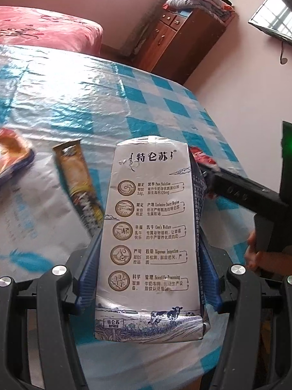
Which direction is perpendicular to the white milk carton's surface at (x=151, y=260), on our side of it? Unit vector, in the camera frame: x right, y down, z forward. x=-0.11, y=-0.48, z=-0.87
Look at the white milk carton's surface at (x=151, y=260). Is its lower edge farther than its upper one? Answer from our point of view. No.
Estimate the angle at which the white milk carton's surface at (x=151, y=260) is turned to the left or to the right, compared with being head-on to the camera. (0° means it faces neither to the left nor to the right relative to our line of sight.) To the left by 5°.
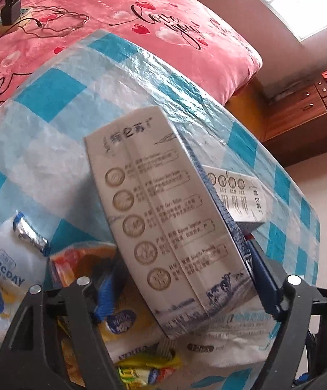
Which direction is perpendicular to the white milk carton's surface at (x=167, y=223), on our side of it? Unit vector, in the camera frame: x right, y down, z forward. x=-0.01, y=-0.28, z=-0.96
